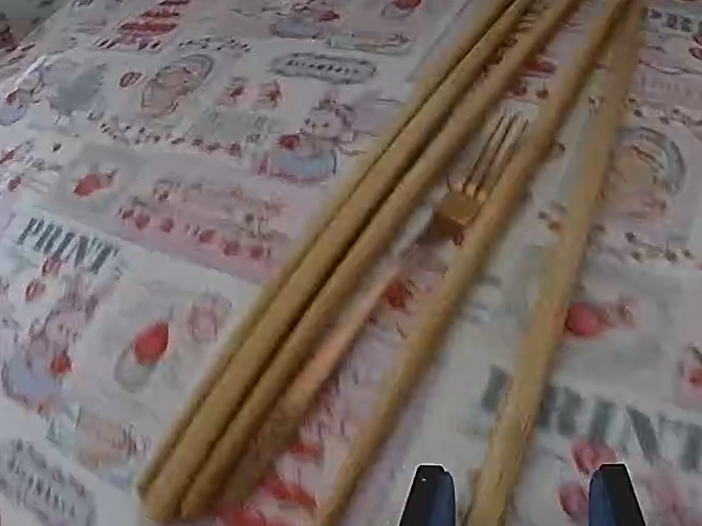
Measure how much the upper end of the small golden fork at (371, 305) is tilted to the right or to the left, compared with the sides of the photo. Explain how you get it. Ends: upper (527, 122); lower (226, 494)
Result: 39° to the right.
